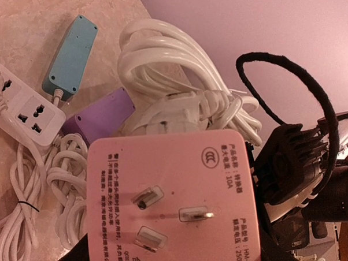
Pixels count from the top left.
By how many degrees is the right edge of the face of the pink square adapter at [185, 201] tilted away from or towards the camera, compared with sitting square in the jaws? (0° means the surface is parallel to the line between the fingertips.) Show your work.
Normal (right, down, forward): x=0.00, y=-0.35, z=-0.94
Line between the fingertips: x=1.00, y=-0.02, z=0.01
Result: 0°
